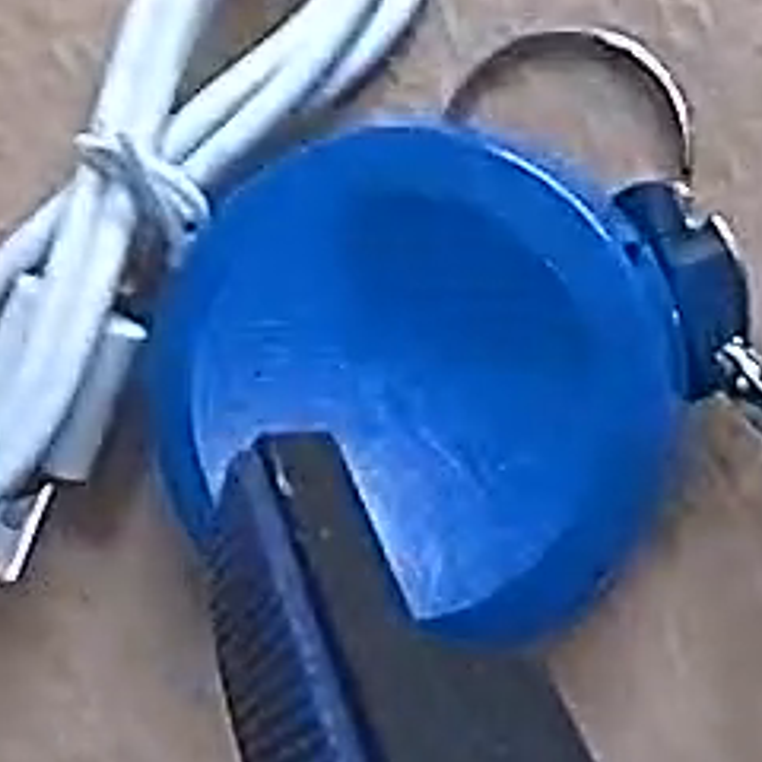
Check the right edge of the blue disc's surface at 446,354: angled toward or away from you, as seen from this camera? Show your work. Normal (right, down, forward): [-0.31, 0.06, -0.95]
Result: Toward.
